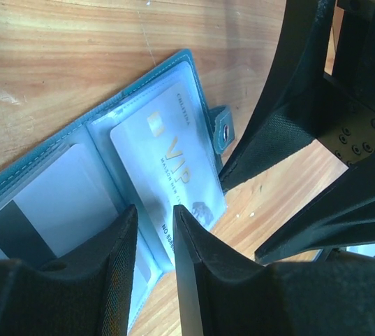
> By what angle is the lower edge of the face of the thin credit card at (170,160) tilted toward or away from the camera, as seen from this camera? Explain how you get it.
Normal (right, down, forward): [0.77, 0.08, -0.64]
Result: away by 5 degrees
